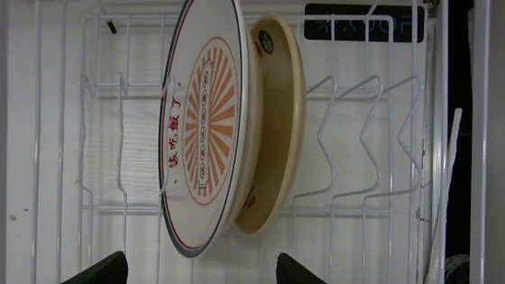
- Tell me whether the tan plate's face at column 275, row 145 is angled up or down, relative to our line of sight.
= Up
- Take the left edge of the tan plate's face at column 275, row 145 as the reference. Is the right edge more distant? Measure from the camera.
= No
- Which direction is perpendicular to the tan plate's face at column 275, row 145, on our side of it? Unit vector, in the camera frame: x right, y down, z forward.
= (-0.96, -0.13, -0.26)
